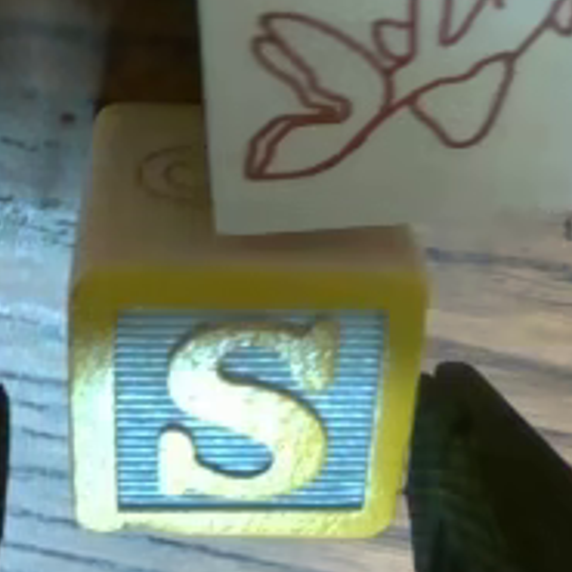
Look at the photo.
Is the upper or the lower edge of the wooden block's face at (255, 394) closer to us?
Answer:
The upper edge.
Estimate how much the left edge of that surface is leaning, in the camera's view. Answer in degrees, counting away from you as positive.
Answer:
-4
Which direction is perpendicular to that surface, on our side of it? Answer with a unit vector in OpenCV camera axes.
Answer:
[0.09, 0.51, -0.86]
